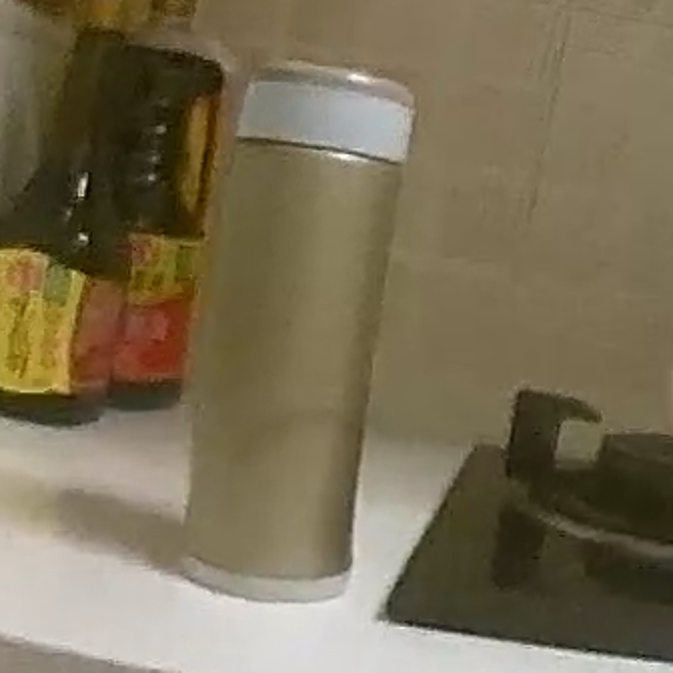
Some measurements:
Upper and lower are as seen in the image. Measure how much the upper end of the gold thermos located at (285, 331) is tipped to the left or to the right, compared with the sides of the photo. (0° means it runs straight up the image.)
7° to the right
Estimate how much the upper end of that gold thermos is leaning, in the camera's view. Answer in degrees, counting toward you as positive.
4
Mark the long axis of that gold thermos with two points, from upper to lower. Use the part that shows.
(327, 65) and (262, 600)
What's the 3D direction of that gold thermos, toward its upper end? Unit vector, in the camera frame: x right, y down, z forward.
[0.13, -0.99, -0.06]
